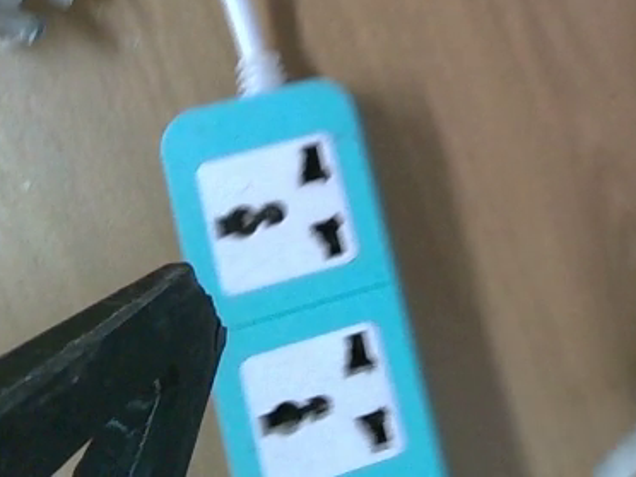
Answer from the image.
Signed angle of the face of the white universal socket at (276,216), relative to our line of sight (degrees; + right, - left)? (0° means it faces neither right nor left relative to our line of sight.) -10
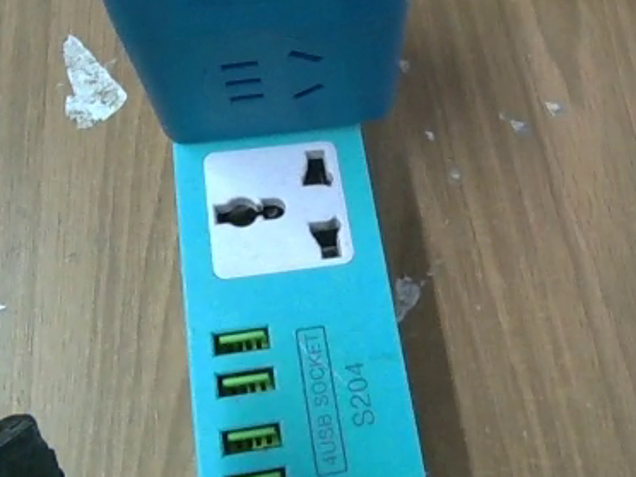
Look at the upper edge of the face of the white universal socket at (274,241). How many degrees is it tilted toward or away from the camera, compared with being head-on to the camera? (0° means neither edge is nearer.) away by 20 deg
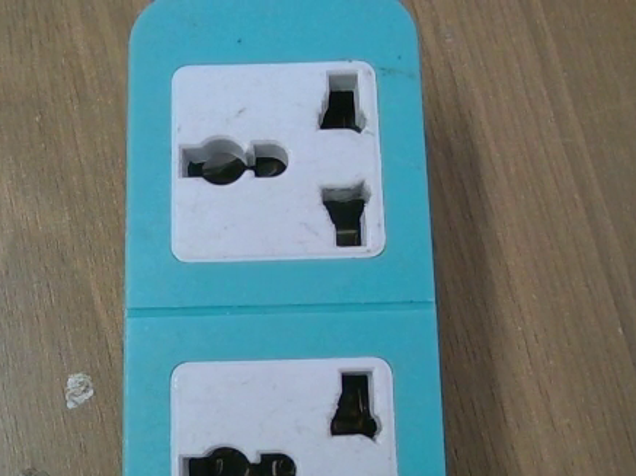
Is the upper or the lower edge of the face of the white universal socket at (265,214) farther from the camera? upper
